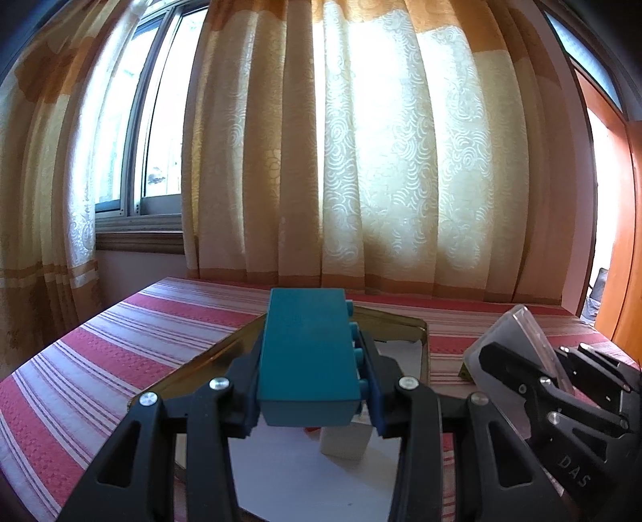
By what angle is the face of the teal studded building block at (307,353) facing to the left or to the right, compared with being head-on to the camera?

1° to the right.

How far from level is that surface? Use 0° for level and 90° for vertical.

22°.

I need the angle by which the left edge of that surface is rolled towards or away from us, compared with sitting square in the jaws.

1° towards us.

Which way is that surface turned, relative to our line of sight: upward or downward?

Upward.

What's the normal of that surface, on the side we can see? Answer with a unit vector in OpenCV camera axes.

[0.05, -0.82, -0.56]

